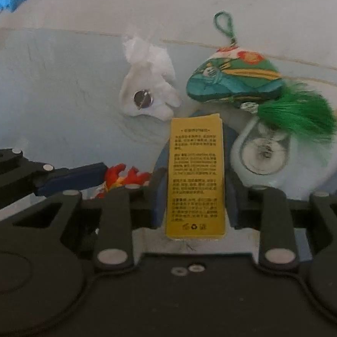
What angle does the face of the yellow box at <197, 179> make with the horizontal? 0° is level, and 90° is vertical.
3 degrees

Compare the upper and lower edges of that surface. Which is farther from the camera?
the upper edge

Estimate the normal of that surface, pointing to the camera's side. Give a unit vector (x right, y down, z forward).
[-0.18, -0.40, -0.90]

